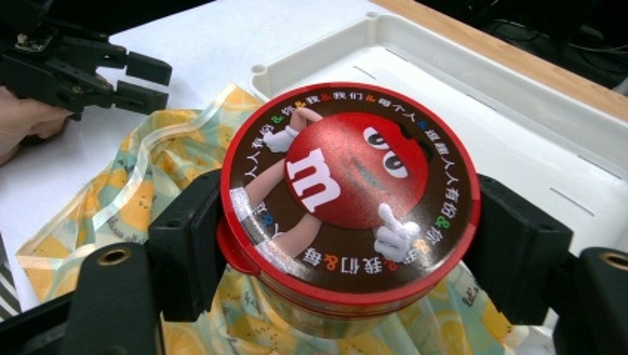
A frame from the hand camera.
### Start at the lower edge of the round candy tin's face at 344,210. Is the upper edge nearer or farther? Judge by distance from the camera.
Farther.

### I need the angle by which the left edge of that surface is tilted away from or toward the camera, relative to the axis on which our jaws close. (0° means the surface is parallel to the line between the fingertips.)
Toward the camera by 1°.

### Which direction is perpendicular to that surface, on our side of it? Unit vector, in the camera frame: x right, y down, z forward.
[0.02, -0.51, -0.86]

